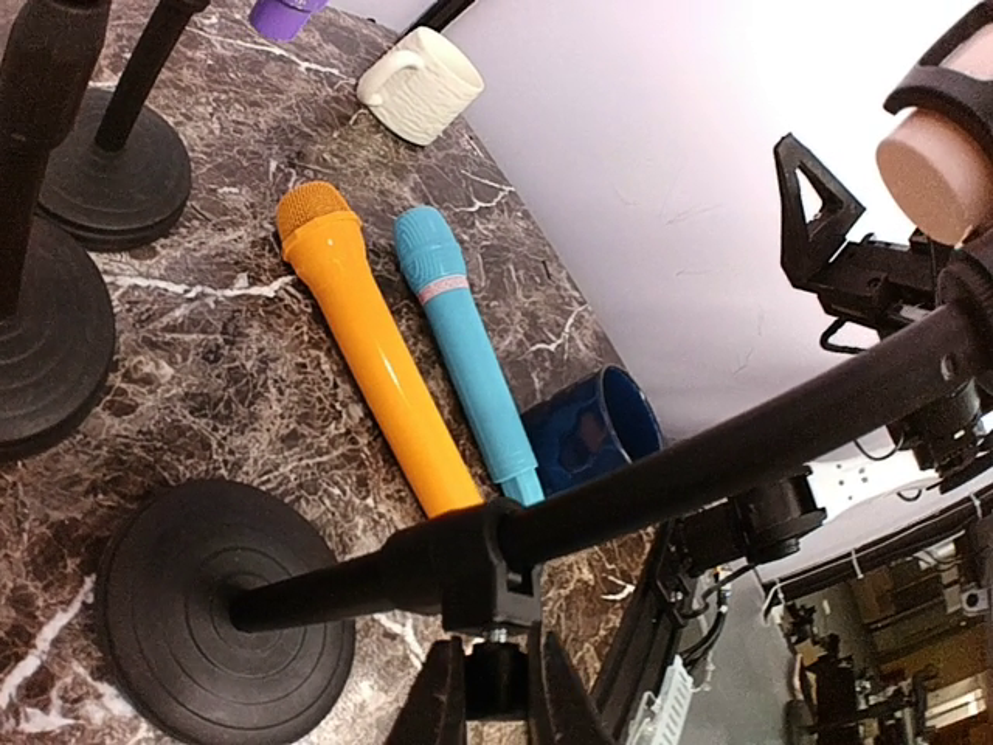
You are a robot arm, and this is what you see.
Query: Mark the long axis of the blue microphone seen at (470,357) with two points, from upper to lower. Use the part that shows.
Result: (414,208) and (527,506)
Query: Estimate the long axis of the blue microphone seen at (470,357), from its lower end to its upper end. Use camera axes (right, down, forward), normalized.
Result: x=-0.36, y=-0.92, z=0.16
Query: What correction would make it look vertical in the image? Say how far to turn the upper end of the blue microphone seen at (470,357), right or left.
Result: turn it 21° right
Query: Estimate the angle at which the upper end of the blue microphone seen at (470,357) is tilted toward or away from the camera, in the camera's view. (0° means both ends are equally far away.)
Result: 13° away from the camera
